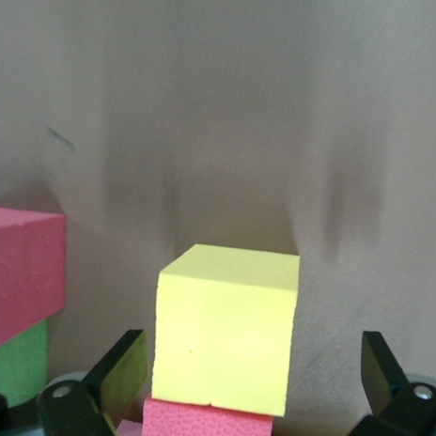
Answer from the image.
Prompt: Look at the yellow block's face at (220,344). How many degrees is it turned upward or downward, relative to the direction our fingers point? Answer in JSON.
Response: {"direction": "down", "degrees": 4}

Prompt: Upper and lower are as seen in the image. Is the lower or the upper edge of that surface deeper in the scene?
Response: Lower.

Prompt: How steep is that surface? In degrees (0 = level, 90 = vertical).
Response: 3°.

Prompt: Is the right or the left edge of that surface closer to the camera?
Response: Right.

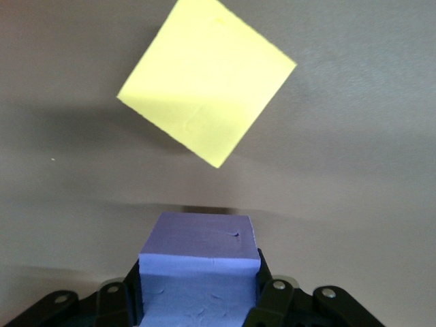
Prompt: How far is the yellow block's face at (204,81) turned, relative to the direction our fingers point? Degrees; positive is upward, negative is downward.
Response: -9

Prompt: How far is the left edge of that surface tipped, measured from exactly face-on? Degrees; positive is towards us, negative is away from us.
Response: -2

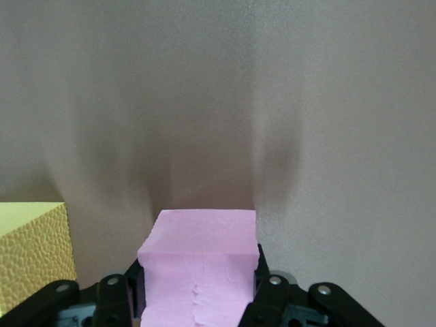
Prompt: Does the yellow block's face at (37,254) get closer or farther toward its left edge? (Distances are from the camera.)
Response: Closer.

